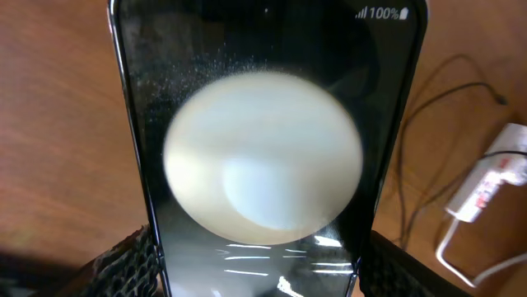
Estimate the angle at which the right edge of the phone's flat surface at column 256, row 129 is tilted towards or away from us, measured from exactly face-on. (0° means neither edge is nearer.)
towards by 3 degrees
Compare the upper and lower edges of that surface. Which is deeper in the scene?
lower
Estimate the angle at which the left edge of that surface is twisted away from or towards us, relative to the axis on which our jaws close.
away by 1 degree
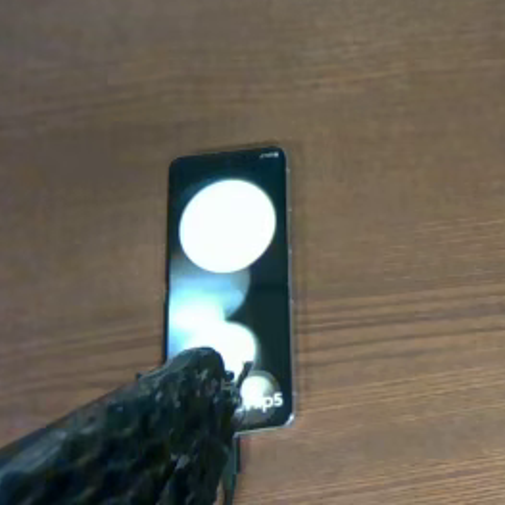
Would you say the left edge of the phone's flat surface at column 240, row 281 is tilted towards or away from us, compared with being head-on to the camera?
away
